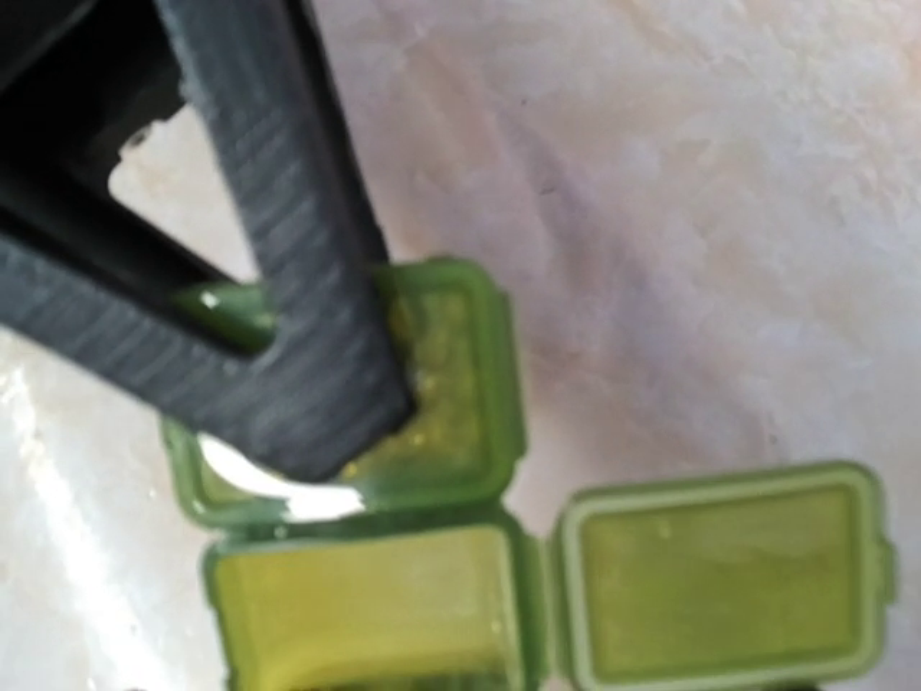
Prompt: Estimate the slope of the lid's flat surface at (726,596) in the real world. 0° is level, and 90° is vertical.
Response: 21 degrees

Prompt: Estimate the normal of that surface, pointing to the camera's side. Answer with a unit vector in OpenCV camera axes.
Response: (-0.13, 0.01, -0.99)

